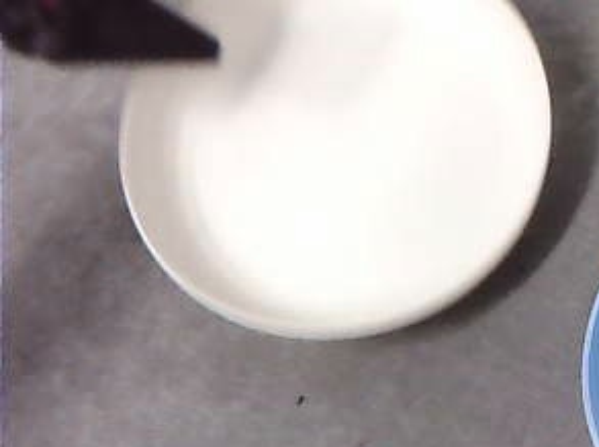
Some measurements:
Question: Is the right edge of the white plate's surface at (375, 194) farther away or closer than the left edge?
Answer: closer

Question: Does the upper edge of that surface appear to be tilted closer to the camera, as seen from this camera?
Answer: no

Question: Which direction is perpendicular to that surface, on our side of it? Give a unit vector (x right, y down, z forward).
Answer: [-0.58, -0.50, -0.64]

